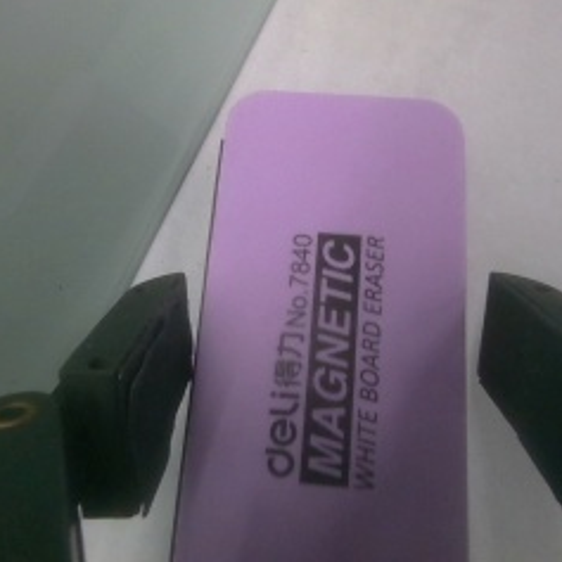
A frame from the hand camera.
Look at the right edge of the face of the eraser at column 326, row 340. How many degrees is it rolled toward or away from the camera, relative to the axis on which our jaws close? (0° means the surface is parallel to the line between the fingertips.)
Toward the camera by 1 degree.
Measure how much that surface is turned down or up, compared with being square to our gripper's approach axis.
Up by 31 degrees.
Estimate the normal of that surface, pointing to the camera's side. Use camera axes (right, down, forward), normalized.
(-0.02, -0.23, -0.97)
